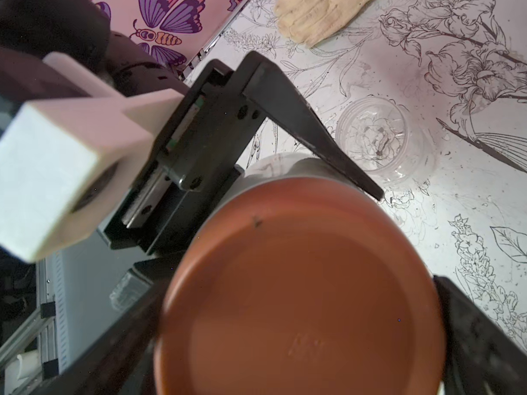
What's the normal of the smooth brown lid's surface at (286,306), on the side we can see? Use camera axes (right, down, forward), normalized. (-0.08, 0.25, -0.96)
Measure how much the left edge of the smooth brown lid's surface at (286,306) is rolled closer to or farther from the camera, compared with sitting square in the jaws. 3 deg closer to the camera
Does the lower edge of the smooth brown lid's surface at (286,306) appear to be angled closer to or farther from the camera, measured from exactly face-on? Farther from the camera
